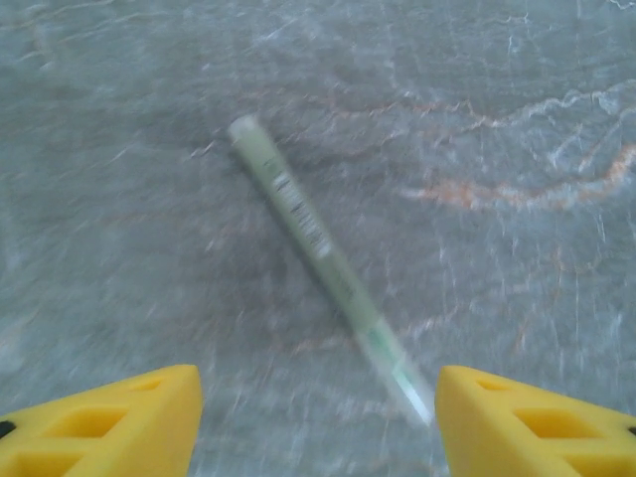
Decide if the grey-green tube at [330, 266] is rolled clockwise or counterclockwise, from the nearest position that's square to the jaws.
CCW
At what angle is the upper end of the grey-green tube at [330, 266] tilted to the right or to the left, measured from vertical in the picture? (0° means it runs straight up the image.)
32 deg left
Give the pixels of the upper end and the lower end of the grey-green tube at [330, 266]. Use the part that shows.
[237, 119] and [430, 423]
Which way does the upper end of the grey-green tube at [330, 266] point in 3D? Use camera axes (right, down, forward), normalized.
x=-0.54, y=-0.84, z=-0.04
